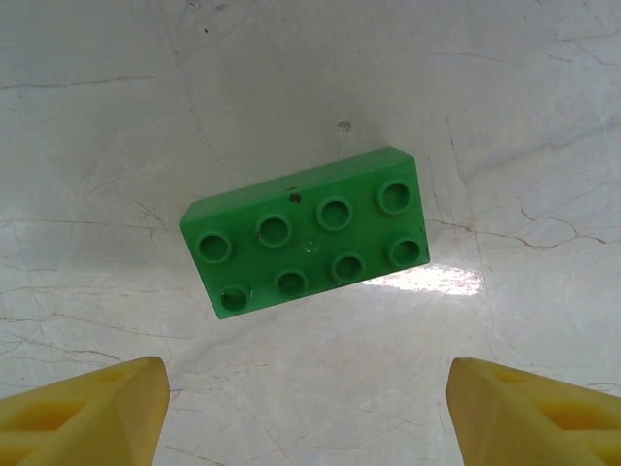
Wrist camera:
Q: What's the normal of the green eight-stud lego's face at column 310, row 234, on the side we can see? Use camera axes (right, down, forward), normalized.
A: [0.10, 0.32, -0.94]
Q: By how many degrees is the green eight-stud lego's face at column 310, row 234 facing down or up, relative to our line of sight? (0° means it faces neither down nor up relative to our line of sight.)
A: down by 19°
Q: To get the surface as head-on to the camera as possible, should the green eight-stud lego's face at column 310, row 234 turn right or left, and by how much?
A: turn it left by 6°
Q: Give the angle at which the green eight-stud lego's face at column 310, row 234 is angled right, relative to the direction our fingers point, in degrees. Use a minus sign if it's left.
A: 5
